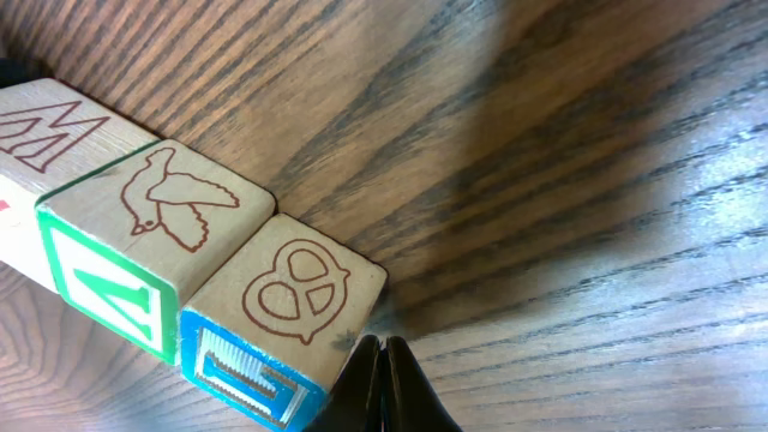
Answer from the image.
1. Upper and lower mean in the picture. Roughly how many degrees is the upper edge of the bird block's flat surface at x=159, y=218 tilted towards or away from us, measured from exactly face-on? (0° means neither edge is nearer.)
away from us by 44 degrees
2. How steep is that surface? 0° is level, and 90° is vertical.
89 degrees
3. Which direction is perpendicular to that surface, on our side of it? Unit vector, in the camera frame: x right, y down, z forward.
[0.33, -0.70, -0.64]
